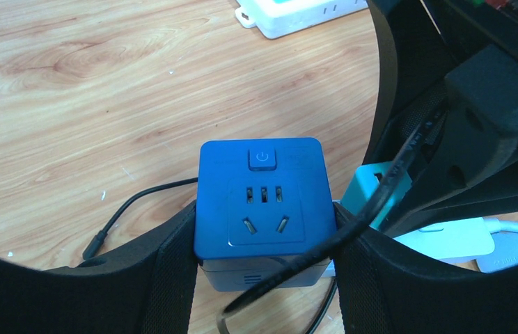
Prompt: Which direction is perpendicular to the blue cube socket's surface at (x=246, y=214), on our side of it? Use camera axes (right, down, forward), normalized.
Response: x=0.00, y=-0.56, z=-0.83

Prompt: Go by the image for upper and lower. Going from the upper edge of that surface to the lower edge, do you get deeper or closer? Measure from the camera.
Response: closer

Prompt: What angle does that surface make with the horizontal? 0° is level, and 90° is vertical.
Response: 7°

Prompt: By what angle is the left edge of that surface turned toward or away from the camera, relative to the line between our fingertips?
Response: toward the camera by 1°

